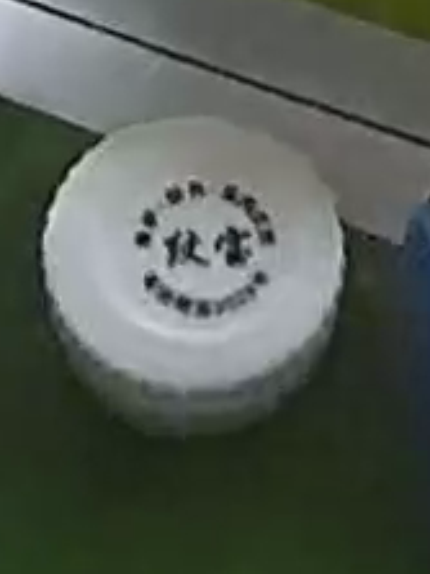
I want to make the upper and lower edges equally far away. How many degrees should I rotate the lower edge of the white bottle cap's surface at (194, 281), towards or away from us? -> Turn it away from us by 16°
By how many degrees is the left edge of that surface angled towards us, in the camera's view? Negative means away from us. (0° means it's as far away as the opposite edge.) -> -1
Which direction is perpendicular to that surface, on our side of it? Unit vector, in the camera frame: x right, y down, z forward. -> x=-0.01, y=-0.27, z=-0.96
